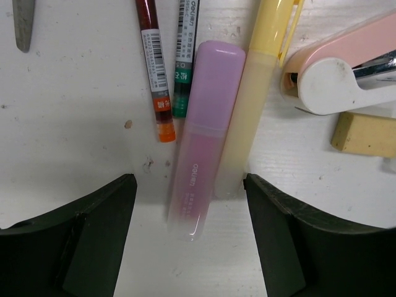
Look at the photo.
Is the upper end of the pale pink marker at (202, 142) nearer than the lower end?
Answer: yes
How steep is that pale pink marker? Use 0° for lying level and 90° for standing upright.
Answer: 3°
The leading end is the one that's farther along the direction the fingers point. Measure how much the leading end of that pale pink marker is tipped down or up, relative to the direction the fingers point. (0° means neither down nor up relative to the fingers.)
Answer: up by 61°
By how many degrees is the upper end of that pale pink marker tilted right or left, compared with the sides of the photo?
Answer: right by 12°
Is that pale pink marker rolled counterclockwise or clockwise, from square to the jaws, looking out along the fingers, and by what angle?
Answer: clockwise by 14°
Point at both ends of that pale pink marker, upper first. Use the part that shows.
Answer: (224, 42) and (181, 239)
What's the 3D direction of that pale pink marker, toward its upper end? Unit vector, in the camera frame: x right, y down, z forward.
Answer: (0.20, -0.91, -0.36)
